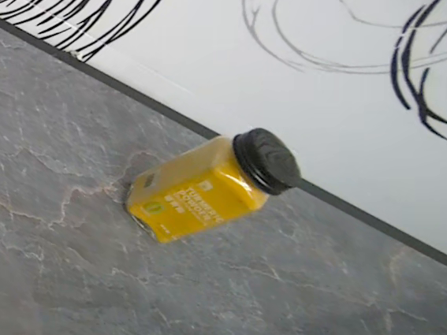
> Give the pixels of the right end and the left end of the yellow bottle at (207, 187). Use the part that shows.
(290, 151) and (134, 220)
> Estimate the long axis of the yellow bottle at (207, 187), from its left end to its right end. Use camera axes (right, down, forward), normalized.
[0.78, -0.46, -0.42]
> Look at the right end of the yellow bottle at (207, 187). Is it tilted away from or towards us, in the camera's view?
Towards
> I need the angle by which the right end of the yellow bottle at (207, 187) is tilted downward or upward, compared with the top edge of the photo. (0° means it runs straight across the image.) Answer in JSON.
{"direction": "up", "degrees": 24}
